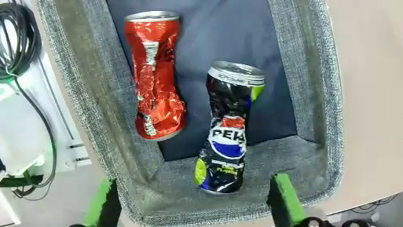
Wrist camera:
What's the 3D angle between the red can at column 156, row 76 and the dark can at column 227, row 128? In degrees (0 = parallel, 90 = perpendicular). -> 10 deg
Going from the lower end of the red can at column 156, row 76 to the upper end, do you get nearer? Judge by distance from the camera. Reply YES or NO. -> YES
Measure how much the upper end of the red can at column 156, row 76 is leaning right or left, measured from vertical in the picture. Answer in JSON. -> {"direction": "left", "degrees": 6}
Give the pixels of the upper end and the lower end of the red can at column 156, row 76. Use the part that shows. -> column 150, row 11 and column 164, row 140
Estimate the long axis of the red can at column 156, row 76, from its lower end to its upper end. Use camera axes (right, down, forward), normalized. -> x=-0.04, y=-0.88, z=-0.47
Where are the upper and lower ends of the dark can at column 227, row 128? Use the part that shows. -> column 237, row 63 and column 215, row 193
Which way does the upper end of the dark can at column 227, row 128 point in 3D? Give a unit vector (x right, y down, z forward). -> x=0.11, y=-0.91, z=-0.39
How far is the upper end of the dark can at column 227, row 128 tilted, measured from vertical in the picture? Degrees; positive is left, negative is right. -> -10
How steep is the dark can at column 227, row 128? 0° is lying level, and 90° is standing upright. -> 1 deg
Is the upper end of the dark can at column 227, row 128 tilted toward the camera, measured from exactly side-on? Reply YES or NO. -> YES
